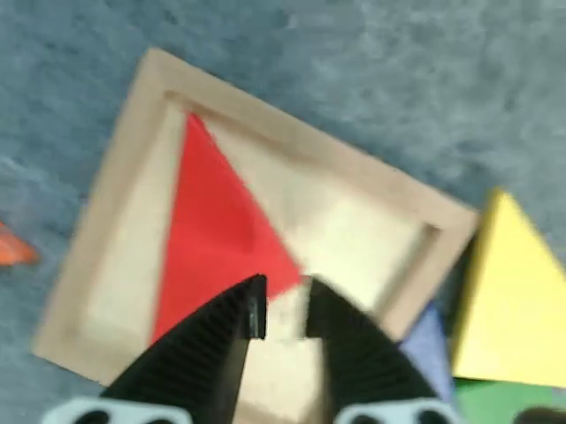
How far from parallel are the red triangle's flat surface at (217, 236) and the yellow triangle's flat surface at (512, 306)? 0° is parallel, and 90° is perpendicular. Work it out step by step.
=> Normal (right, down, forward): x=-0.06, y=0.26, z=-0.96
Other normal: x=-0.09, y=0.27, z=-0.96
Result: 2 deg
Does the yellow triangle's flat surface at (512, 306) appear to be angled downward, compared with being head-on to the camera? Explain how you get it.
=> Normal (right, down, forward): x=-0.09, y=0.27, z=-0.96
Result: yes
